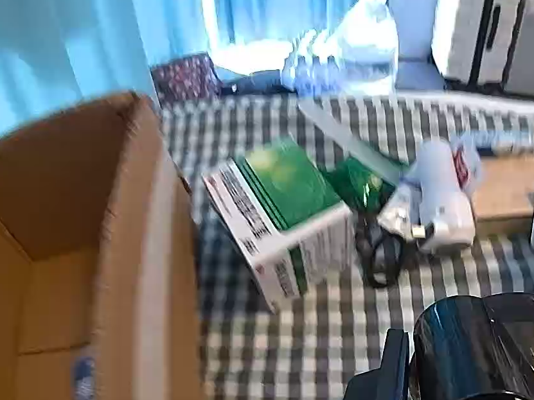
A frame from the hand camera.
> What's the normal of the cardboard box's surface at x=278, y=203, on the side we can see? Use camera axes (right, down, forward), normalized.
[-0.16, -0.60, -0.78]
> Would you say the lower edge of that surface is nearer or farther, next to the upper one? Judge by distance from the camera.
Nearer
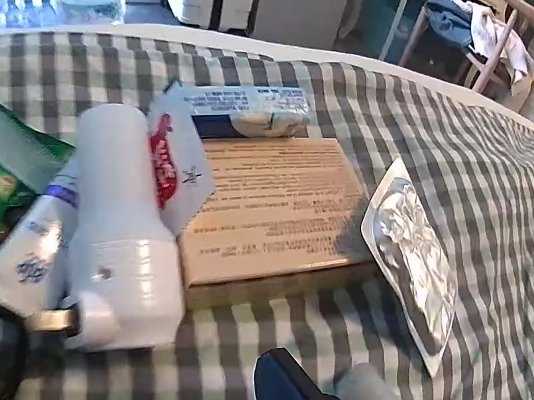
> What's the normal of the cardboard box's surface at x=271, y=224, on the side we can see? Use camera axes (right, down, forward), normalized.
[0.35, -0.54, -0.76]
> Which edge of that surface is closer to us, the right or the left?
Left
